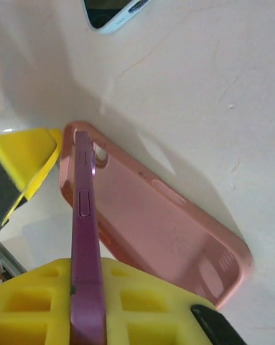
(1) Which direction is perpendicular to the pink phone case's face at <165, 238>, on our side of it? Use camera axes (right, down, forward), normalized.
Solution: x=-0.69, y=0.23, z=-0.68
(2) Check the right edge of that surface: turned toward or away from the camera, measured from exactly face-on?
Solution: toward the camera
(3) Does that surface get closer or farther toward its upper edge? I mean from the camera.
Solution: closer
